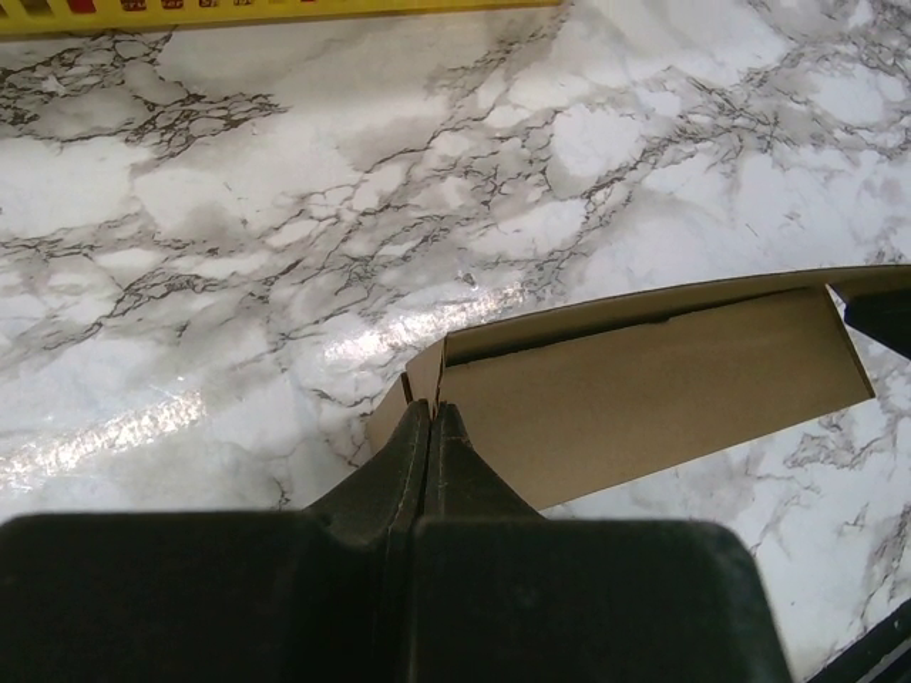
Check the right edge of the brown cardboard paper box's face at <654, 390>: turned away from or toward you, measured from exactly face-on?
Away from me.

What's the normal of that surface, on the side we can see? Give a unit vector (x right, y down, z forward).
(0.20, -0.18, -0.96)

